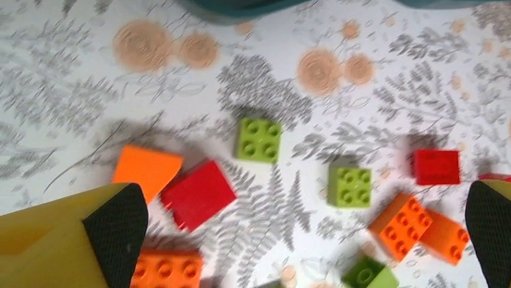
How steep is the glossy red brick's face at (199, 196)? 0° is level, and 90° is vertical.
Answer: 1 degree
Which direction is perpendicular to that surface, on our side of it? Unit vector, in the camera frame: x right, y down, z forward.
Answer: [0.25, 0.04, -0.97]
